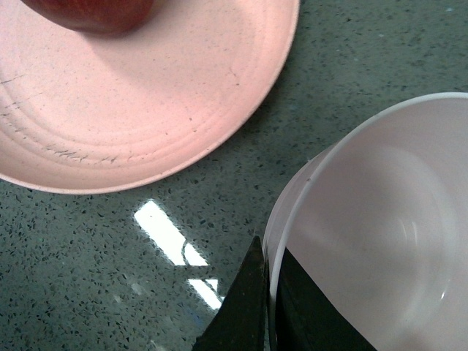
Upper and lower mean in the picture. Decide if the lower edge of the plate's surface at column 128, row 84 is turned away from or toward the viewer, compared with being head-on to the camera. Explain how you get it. Normal (right, down, forward): [-0.05, -0.18, -0.98]
Result: Toward
